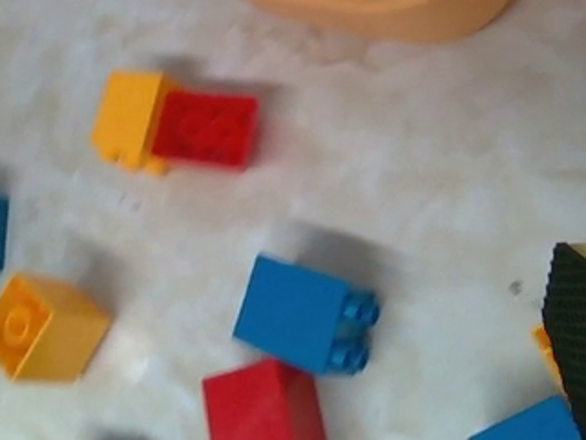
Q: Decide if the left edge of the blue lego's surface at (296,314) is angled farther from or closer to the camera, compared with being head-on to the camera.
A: farther
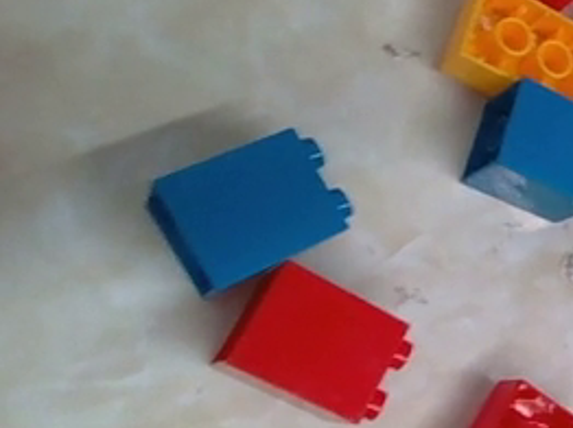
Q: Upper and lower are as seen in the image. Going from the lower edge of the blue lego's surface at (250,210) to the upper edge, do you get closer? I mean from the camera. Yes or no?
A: no
